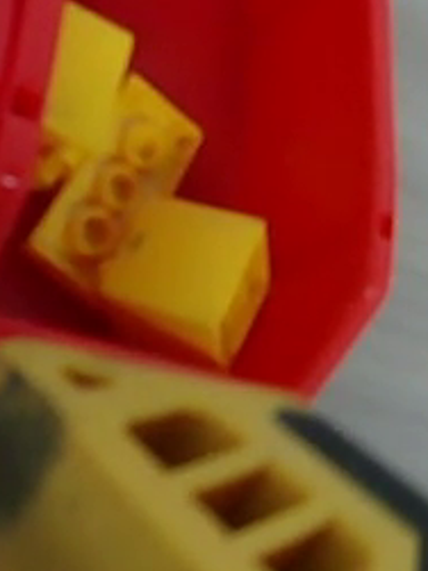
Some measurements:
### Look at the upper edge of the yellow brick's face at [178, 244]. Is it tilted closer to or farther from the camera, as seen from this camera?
Farther.

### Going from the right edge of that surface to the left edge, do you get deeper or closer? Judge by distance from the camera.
Deeper.

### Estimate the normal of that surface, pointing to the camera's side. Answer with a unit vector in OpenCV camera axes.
x=-0.20, y=-0.37, z=-0.91

